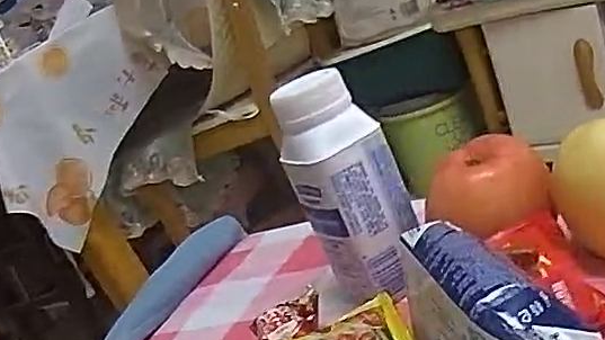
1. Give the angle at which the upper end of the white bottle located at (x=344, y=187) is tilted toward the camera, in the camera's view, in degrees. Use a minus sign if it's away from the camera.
15
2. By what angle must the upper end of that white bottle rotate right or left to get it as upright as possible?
turn it 5° left
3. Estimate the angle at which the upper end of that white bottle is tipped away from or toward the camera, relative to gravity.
3° away
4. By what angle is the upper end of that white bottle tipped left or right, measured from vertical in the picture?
19° left
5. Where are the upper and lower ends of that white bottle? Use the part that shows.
(x=305, y=73) and (x=384, y=302)
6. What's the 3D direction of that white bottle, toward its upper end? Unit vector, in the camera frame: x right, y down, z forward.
(-0.34, -0.92, -0.20)
